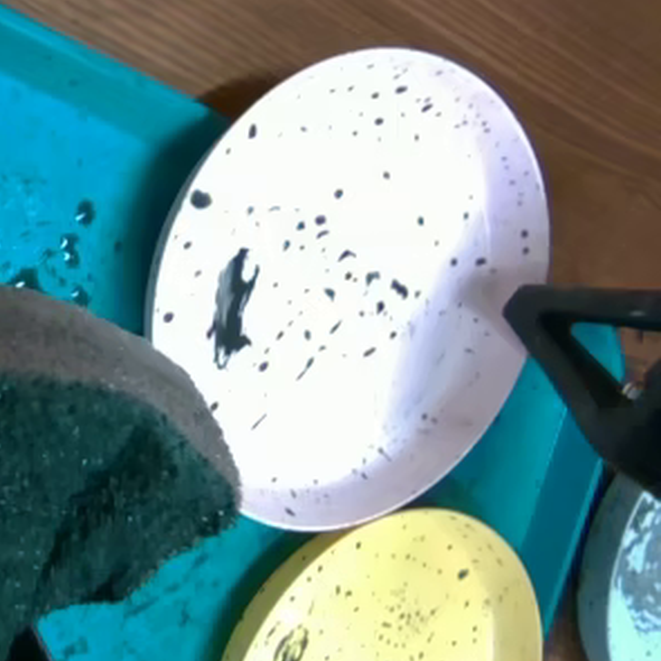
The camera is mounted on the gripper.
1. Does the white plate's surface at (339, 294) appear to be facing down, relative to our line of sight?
yes
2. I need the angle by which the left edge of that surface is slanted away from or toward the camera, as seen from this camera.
toward by 43 degrees
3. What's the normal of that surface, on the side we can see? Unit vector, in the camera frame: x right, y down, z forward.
x=0.67, y=0.19, z=-0.72
